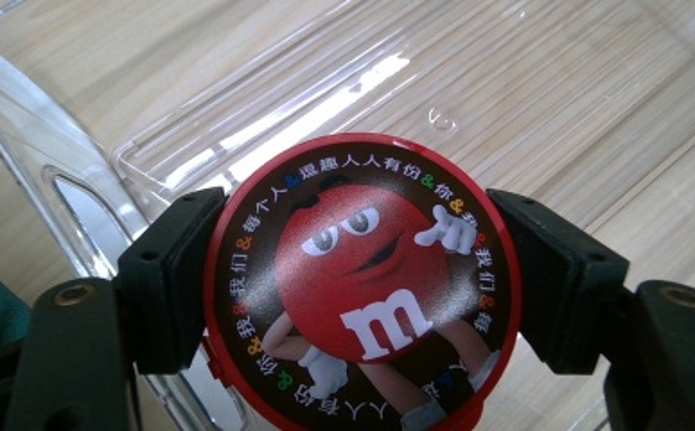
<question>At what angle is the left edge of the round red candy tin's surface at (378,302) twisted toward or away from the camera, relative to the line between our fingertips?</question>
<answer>0 deg</answer>
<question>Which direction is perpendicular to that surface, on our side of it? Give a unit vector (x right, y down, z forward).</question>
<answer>x=0.04, y=-0.21, z=-0.98</answer>
